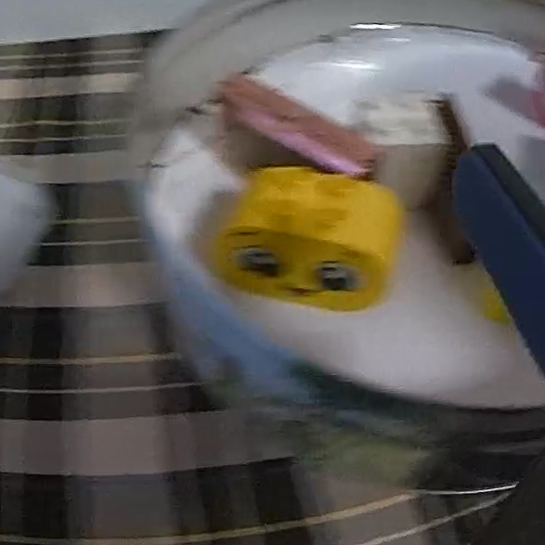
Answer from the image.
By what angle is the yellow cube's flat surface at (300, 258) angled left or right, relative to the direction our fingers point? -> left by 21°
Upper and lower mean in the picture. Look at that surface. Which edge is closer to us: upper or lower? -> the upper edge
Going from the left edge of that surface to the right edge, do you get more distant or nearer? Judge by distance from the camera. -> nearer
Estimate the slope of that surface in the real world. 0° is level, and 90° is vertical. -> 88°
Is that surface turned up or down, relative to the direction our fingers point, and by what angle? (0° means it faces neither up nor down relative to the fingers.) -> down by 8°
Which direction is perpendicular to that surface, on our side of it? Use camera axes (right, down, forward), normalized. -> (-0.27, 0.74, -0.61)
